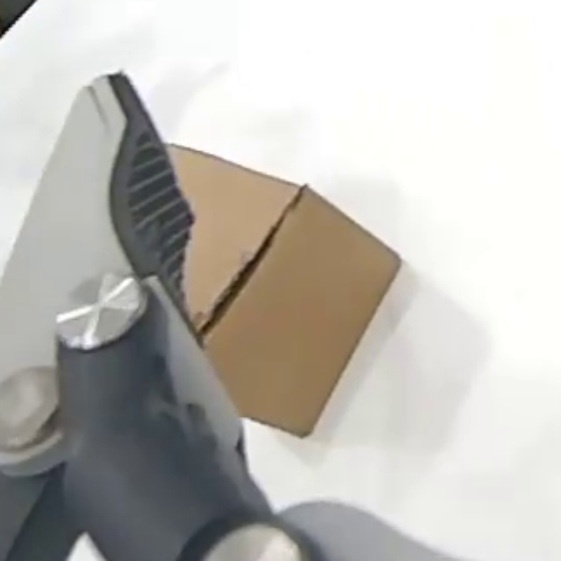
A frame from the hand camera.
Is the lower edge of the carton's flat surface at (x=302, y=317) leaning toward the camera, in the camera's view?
No
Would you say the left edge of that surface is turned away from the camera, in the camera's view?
No
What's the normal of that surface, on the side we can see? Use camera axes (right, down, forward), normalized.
x=0.62, y=0.36, z=-0.69
